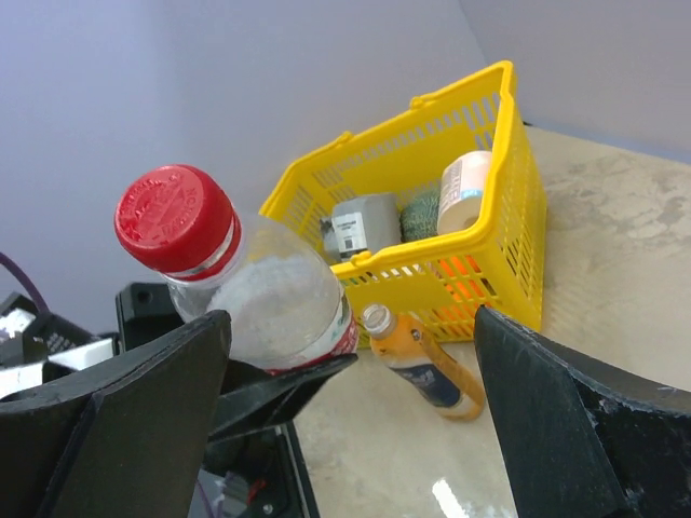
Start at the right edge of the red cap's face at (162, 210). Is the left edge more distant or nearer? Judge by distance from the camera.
More distant.
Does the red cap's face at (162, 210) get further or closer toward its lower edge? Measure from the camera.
Closer.
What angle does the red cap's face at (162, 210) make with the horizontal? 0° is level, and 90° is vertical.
38°.
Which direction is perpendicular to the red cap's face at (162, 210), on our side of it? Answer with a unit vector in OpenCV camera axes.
x=-0.14, y=-0.38, z=-0.92
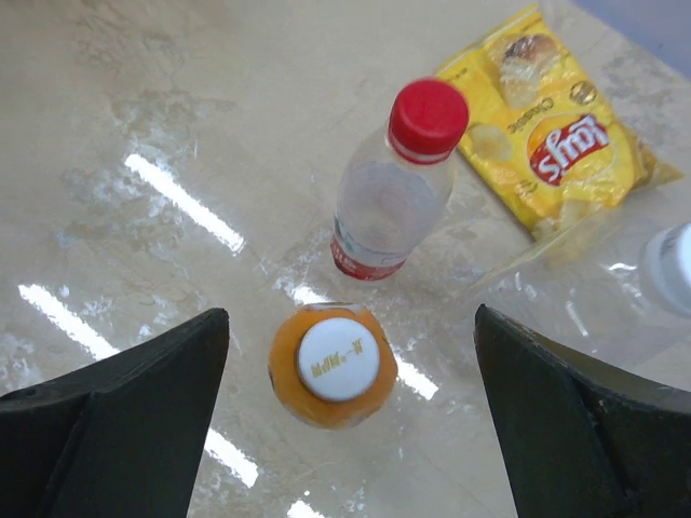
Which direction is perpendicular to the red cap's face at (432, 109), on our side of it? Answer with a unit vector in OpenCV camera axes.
x=0.03, y=-0.25, z=-0.97
